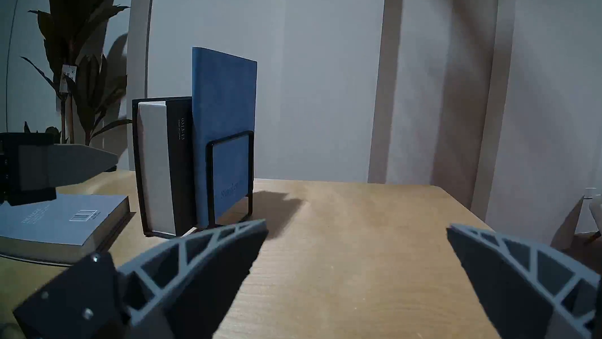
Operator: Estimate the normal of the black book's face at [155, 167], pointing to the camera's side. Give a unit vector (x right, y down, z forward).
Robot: [-0.24, 0.27, -0.93]
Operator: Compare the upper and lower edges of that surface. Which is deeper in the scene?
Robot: the lower edge
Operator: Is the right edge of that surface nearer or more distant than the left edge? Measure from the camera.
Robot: nearer
